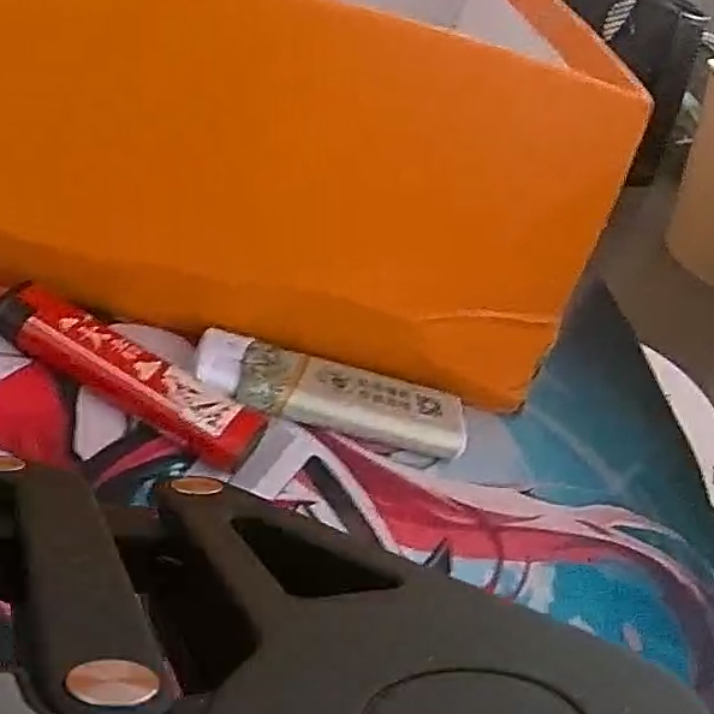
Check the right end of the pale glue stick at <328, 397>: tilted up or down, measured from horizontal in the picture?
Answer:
down
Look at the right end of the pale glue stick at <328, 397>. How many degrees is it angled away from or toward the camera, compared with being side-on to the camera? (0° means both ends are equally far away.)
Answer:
away by 16°
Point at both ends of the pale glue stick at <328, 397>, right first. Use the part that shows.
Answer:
<468, 437> and <186, 355>
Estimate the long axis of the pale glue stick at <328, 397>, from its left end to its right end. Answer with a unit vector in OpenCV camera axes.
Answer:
x=0.92, y=0.27, z=0.28
